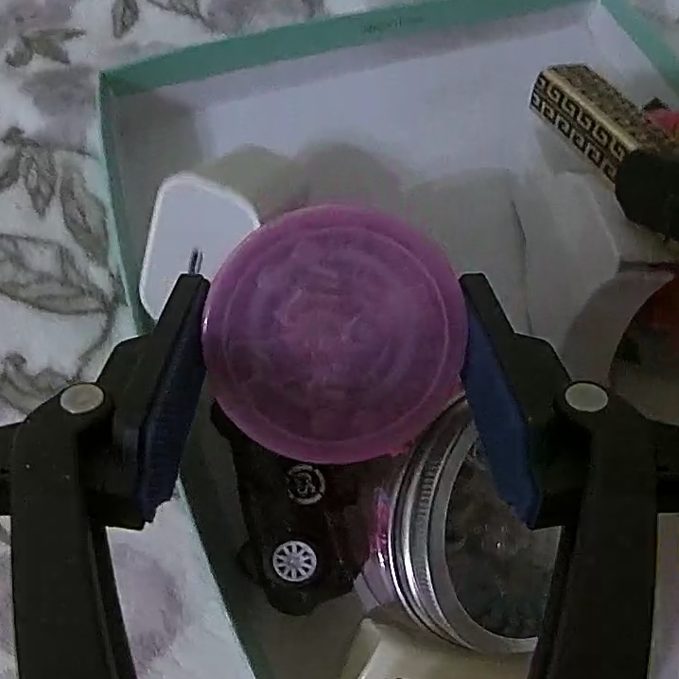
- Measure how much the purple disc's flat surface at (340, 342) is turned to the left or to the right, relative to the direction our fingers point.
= Right by 6 degrees
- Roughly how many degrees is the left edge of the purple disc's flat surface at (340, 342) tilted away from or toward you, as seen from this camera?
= Toward by 7 degrees
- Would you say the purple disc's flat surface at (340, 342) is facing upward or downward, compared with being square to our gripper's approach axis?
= Up
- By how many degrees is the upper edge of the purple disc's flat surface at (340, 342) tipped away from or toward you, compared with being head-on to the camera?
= Away by 1 degree
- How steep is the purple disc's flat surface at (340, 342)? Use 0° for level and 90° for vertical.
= 16 degrees
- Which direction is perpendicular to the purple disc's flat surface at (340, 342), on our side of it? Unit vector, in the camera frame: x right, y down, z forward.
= (0.12, -0.02, -0.99)
